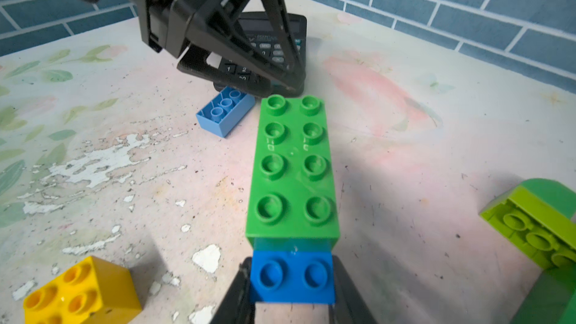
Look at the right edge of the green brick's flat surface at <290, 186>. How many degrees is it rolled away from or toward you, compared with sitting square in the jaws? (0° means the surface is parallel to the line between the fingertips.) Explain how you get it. Normal (right, down, forward): (-0.03, -0.51, -0.86)
Line between the fingertips: (1.00, 0.01, 0.00)
Result: toward by 2 deg
